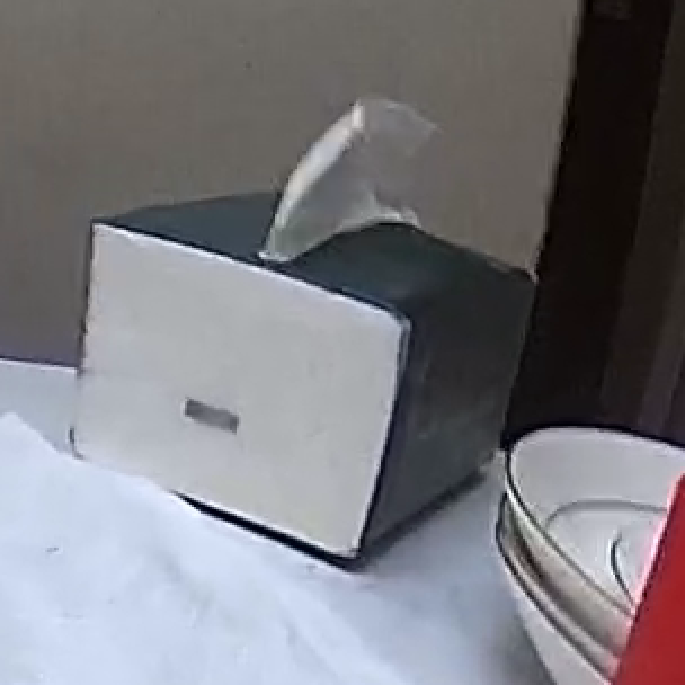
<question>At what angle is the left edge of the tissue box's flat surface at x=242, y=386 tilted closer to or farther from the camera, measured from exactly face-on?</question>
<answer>farther from the camera by 22 degrees</answer>
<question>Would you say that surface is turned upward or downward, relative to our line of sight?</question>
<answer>downward</answer>
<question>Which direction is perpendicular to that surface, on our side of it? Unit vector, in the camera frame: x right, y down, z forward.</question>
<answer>[-0.32, 0.15, -0.94]</answer>
